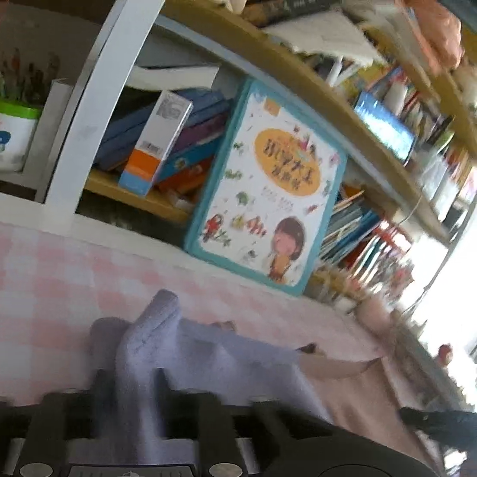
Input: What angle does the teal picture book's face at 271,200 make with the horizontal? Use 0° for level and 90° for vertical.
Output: 72 deg
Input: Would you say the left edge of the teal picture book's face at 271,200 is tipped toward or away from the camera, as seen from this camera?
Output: toward
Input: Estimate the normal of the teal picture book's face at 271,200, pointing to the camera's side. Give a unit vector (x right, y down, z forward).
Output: [0.53, 0.16, -0.83]
